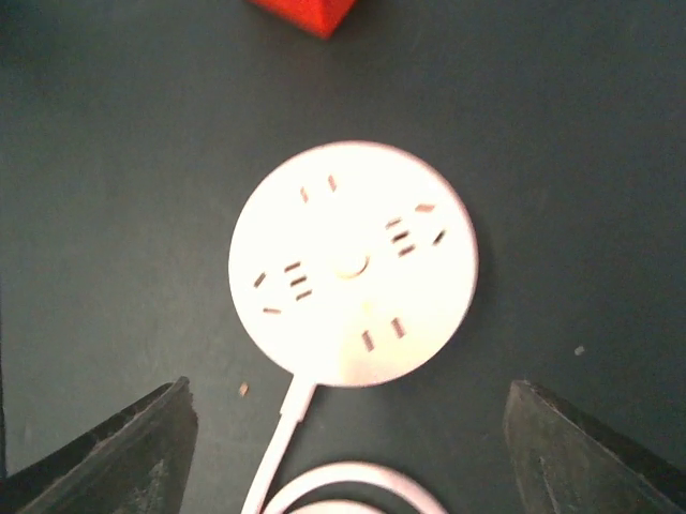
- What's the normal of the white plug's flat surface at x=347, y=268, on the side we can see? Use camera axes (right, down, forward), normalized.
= x=-0.05, y=-0.19, z=-0.98
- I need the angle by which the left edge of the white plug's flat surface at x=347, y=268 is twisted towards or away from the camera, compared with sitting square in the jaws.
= 2 deg away from the camera
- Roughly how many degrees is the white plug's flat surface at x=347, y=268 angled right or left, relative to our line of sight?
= 2 deg left
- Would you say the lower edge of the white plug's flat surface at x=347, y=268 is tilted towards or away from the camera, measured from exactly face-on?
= Towards the camera
